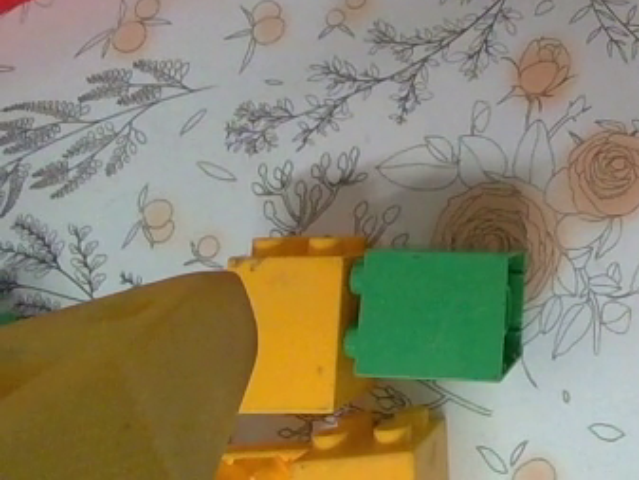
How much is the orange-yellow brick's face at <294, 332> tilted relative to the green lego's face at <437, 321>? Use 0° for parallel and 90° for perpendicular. 1 deg
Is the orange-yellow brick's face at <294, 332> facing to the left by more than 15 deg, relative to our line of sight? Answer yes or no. Yes
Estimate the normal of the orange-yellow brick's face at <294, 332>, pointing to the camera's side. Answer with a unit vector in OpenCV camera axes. [-0.38, 0.02, -0.92]
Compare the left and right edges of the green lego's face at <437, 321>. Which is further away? Left
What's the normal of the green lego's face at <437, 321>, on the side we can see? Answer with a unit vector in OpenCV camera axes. [-0.40, 0.03, -0.92]
